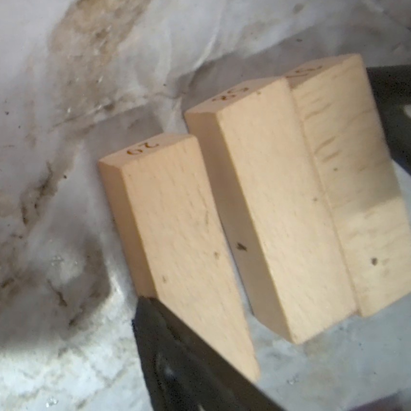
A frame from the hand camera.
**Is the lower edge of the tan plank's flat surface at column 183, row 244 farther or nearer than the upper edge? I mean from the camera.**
farther

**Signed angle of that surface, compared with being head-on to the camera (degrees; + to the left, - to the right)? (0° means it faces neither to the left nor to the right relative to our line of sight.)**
-38

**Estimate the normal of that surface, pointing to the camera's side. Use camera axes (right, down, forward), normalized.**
(0.64, 0.20, -0.74)

